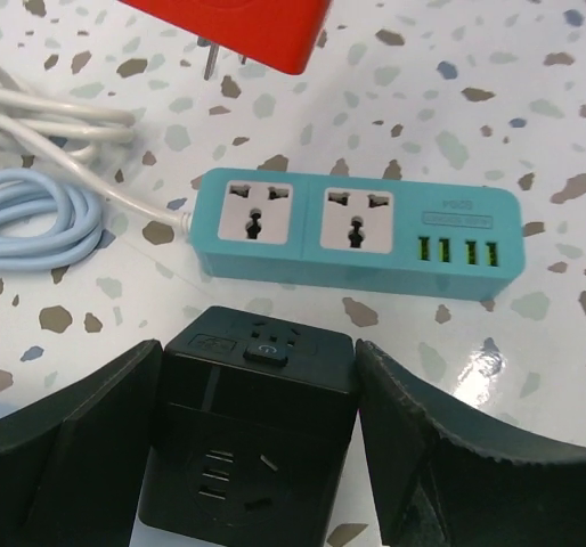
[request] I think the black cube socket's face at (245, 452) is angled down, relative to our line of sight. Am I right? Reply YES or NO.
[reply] YES
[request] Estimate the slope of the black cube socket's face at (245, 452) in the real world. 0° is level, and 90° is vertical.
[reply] 28 degrees.
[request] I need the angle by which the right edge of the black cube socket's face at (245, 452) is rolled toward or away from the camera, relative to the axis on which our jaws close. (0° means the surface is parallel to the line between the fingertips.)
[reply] Toward by 7 degrees.
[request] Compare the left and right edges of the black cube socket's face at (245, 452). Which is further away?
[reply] Left.
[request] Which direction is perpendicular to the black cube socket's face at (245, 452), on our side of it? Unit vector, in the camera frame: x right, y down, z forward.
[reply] (-0.08, 0.10, -0.99)
